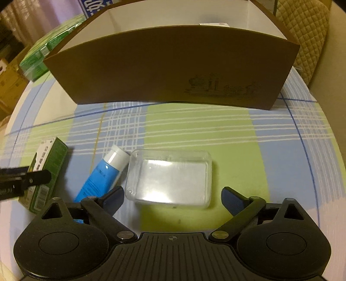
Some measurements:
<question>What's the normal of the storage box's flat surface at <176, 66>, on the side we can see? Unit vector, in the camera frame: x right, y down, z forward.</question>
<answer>[-0.15, 0.89, -0.43]</answer>
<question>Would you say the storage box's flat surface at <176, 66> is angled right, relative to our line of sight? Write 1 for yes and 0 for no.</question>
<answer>0</answer>
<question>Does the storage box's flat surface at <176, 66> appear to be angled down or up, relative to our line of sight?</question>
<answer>down</answer>
